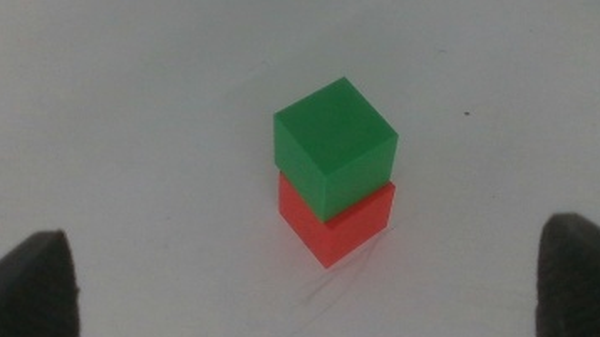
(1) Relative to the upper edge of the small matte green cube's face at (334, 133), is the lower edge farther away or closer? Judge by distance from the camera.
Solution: closer
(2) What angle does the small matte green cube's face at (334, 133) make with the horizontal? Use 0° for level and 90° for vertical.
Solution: 3°
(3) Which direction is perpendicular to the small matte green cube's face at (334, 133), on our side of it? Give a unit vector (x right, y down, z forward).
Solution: x=-0.02, y=-0.49, z=-0.87
